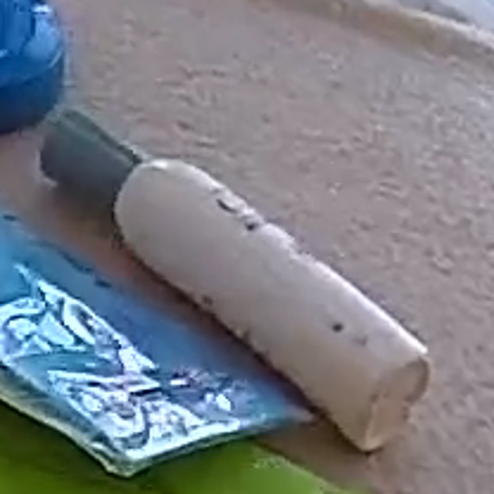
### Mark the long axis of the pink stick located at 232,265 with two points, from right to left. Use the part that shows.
406,421 and 45,124

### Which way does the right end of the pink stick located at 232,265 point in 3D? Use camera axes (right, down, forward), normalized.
[0.73, 0.54, -0.43]

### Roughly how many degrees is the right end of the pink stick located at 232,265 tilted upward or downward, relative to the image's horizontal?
39 degrees down.

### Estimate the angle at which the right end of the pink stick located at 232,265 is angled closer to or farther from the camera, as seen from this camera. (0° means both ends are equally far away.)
26 degrees closer.

